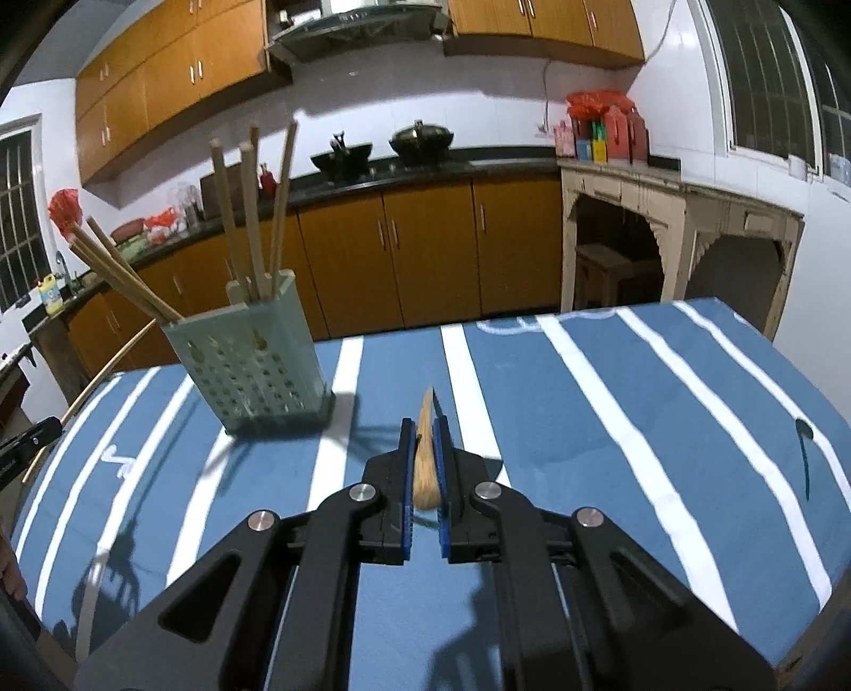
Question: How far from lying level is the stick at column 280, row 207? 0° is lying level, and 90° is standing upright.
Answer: 69°

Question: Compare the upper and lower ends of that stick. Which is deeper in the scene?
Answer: lower

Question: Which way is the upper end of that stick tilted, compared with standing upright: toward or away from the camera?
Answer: toward

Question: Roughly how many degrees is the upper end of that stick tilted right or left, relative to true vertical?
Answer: 19° right

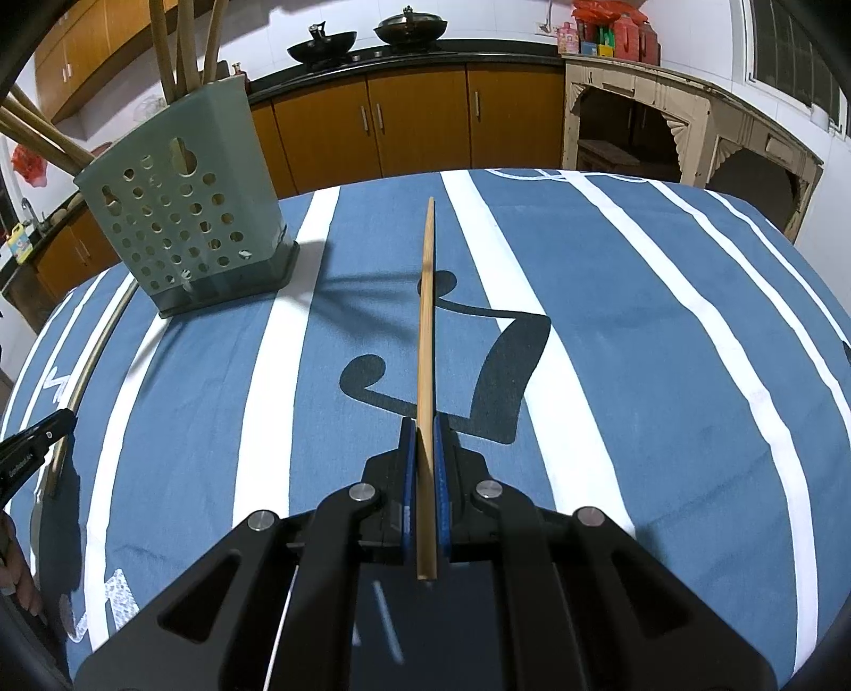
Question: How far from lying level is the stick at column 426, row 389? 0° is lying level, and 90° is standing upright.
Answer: 2°

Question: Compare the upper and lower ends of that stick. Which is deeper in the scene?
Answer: upper

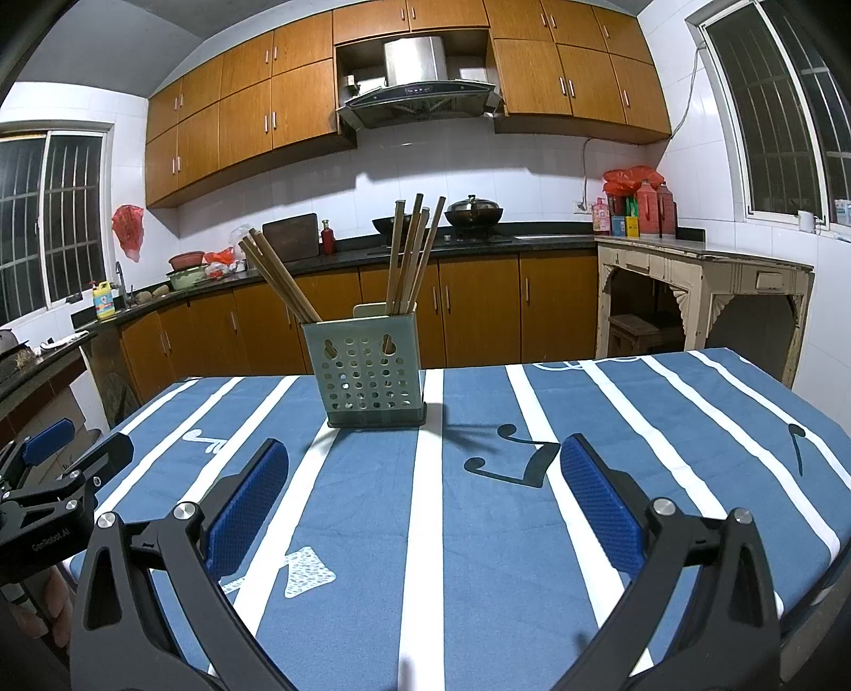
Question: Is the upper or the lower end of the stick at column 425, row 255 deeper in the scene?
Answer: lower

